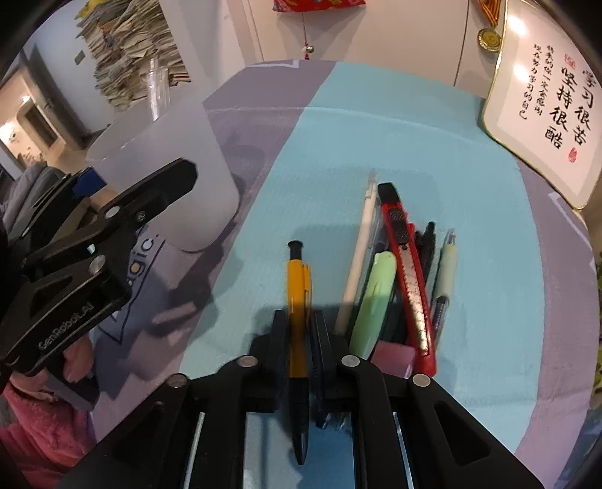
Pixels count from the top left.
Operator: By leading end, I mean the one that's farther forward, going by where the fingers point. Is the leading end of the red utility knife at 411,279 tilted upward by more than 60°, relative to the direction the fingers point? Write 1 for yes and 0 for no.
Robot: 0
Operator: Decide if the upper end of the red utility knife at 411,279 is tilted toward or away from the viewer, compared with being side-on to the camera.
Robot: Away
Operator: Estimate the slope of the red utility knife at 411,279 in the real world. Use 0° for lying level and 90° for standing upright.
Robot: 1°
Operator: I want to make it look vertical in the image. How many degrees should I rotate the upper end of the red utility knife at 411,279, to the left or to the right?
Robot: Turn it right by 13°
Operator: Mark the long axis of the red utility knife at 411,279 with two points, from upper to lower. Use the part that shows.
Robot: 383,183 and 426,377
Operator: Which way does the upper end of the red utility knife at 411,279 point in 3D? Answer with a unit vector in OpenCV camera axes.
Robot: x=-0.08, y=-0.89, z=0.45
